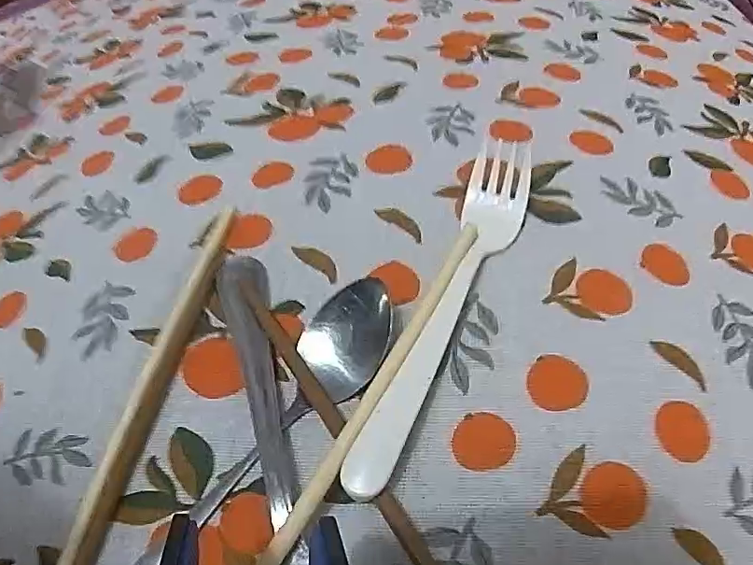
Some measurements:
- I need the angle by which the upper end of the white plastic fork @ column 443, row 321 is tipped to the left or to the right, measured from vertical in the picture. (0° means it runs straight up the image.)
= 26° right
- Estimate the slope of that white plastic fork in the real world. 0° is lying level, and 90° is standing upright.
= 3°
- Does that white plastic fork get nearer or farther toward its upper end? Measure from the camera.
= Farther
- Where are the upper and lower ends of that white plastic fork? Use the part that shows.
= column 524, row 142 and column 351, row 497
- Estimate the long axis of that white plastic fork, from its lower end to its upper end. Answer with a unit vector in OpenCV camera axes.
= (0.41, -0.67, 0.61)
